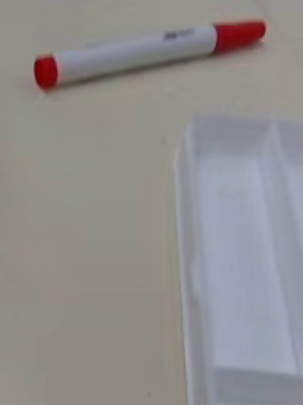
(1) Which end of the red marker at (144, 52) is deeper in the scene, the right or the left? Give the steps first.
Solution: Ends: right (265, 30); left (34, 72)
Axis, left to right (right, down, forward): (0.84, -0.18, 0.51)
Result: the right end
